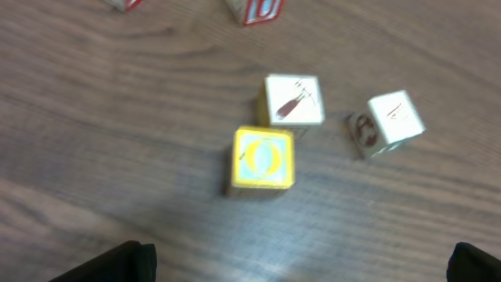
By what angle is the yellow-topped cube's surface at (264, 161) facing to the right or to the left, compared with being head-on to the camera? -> right by 12°
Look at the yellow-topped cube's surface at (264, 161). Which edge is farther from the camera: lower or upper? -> upper
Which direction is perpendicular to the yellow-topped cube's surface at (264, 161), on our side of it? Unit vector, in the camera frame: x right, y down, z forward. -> (0.16, -0.38, -0.91)
